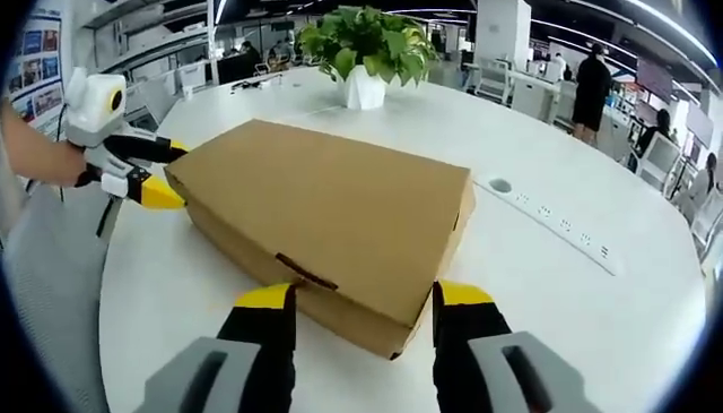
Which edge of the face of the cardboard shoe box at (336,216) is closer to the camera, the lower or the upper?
Lower
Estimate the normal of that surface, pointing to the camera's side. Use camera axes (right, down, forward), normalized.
x=-0.02, y=-0.76, z=-0.65
